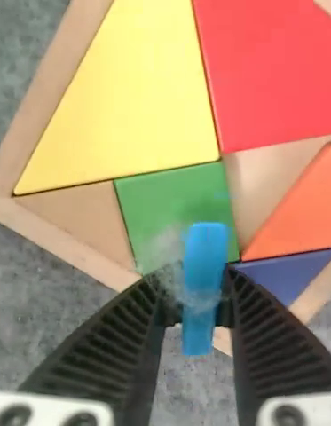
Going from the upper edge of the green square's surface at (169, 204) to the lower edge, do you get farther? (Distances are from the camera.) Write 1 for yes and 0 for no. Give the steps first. Normal (right, down, forward): [-0.14, 0.34, -0.93]
Result: 1
